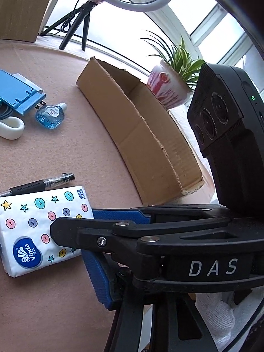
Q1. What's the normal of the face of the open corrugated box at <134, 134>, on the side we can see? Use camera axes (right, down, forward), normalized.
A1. [-0.60, 0.14, -0.79]

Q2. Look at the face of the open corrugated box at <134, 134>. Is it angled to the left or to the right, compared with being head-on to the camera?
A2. To the left

